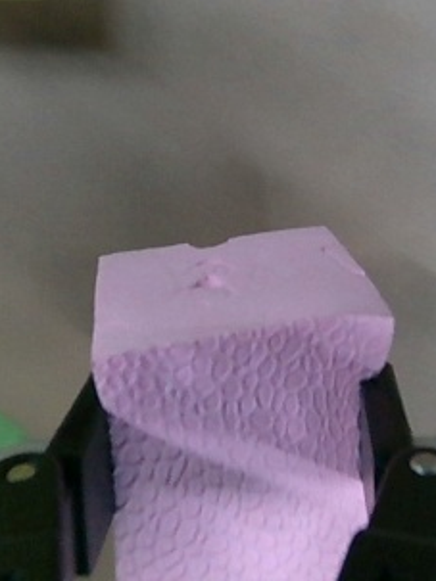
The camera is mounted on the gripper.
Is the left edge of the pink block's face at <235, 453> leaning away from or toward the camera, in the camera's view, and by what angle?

10 deg toward.

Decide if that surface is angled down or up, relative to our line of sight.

Down.

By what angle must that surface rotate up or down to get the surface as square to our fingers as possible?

Turn it 2 deg up.

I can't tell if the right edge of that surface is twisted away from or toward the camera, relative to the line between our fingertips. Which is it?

Away.

